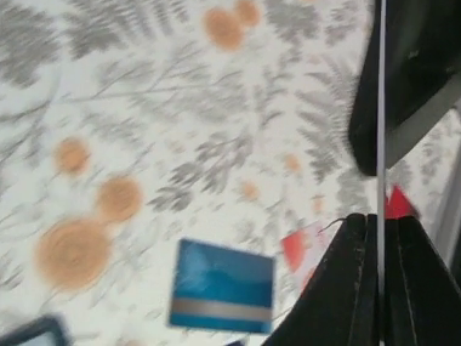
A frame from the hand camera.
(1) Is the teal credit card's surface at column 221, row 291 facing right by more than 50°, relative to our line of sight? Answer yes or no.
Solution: no
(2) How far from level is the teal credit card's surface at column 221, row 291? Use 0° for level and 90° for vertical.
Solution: 0°
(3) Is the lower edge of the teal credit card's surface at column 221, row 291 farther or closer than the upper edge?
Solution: closer
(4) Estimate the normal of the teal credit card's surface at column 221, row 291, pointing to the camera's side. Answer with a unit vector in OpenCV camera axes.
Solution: (0.62, -0.25, -0.75)
